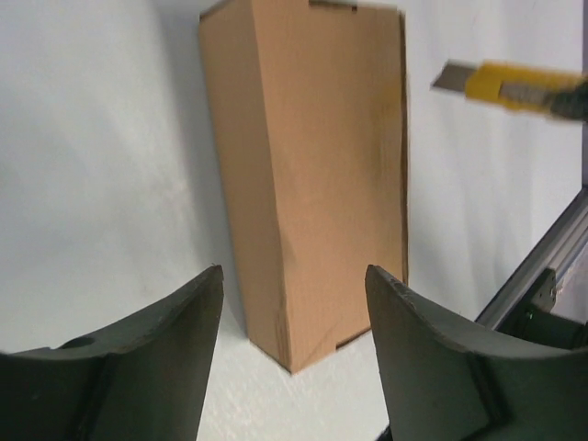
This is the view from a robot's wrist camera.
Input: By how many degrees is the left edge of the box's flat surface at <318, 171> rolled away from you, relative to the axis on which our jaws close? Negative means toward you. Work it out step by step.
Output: Normal (right, down, forward): [0.57, 0.16, -0.80]
Line between the fingertips: [1.00, -0.01, -0.02]
Result: -36
